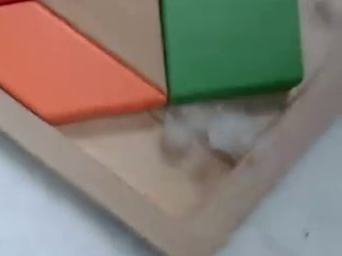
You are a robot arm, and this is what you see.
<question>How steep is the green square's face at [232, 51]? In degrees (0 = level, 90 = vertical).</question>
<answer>1 degree.</answer>
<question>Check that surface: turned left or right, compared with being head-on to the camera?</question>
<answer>Right.</answer>
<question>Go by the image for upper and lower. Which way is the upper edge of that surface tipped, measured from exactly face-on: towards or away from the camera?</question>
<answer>Away.</answer>
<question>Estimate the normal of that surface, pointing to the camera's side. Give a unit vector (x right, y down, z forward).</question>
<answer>(0.16, -0.19, -0.97)</answer>
